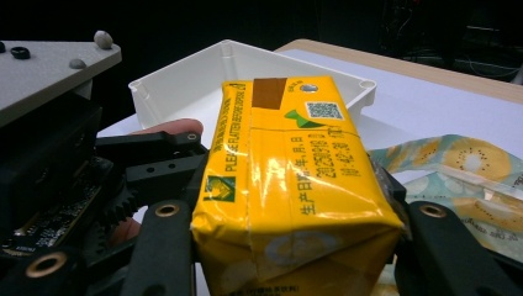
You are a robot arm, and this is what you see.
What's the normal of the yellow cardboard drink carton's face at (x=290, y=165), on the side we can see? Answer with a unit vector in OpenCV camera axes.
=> [-0.03, -0.69, -0.72]
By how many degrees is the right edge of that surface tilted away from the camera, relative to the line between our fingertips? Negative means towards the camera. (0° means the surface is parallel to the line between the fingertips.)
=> -3
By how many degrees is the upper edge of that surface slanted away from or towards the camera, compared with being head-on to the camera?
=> away by 40 degrees
